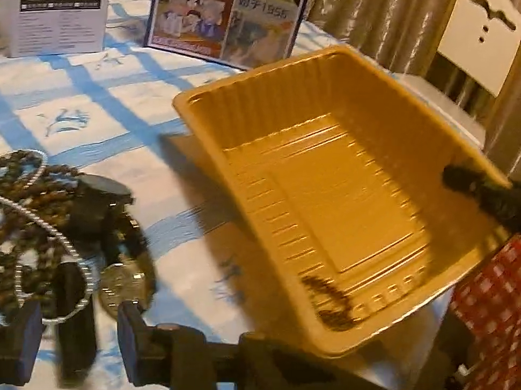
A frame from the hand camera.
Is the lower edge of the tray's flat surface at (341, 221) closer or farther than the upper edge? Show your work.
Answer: Normal (right, down, forward): (0.06, -0.69, -0.72)
Result: Closer.
